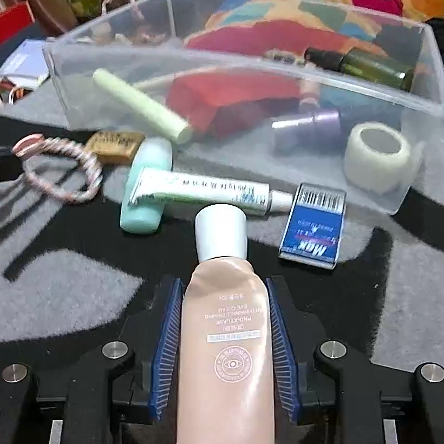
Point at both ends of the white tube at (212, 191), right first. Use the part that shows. (292, 202) and (132, 181)
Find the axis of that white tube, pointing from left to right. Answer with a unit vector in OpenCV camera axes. [0.99, 0.13, 0.02]
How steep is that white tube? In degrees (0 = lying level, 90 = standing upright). 9 deg
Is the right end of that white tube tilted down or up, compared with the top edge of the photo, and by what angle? down by 8 deg
